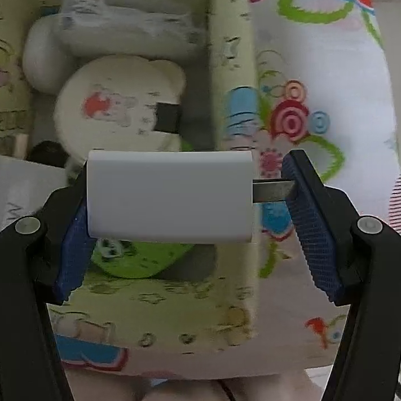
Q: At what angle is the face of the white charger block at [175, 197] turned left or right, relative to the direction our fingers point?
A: Left by 1 degree
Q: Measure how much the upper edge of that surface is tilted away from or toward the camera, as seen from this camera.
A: Toward by 4 degrees
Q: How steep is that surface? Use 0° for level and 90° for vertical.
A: 3 degrees
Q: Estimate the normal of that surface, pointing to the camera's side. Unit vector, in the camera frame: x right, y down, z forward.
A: (-0.01, 0.09, -1.00)
